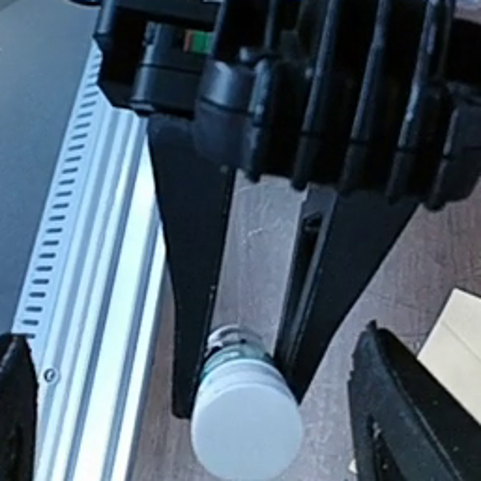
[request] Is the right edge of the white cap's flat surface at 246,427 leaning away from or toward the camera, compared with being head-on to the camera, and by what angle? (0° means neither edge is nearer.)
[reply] 2 degrees away.
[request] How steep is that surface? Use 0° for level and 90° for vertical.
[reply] 40 degrees.
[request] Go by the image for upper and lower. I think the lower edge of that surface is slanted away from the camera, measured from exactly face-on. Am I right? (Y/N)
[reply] Y
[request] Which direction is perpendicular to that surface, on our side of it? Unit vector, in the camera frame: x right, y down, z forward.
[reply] x=0.03, y=0.08, z=-1.00
